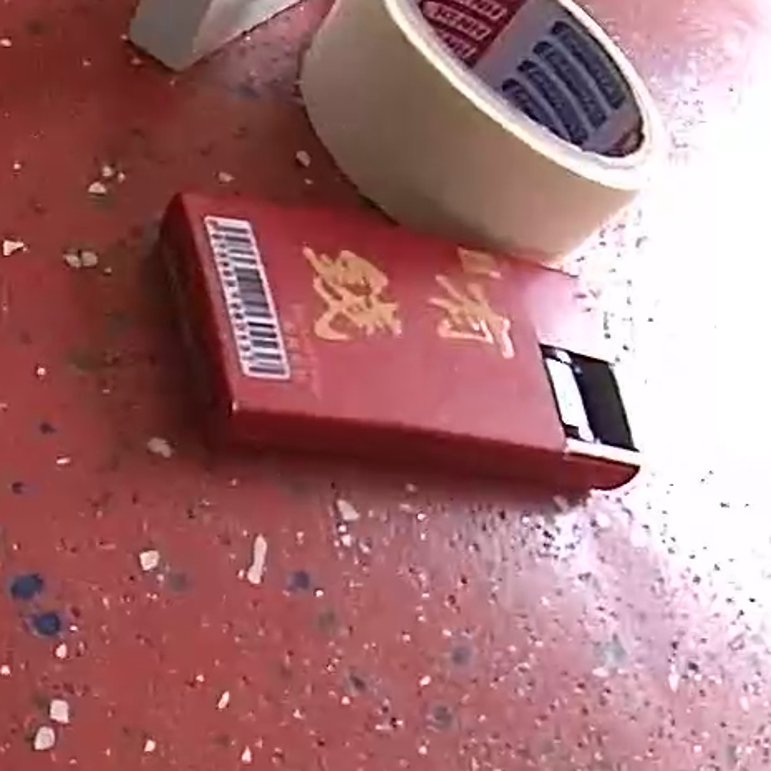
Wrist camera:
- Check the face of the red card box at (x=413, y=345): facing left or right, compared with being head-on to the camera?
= right
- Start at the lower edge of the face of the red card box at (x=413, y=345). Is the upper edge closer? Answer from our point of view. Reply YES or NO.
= NO
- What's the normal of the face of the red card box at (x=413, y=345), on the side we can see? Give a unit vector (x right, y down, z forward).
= x=0.48, y=-0.47, z=-0.74
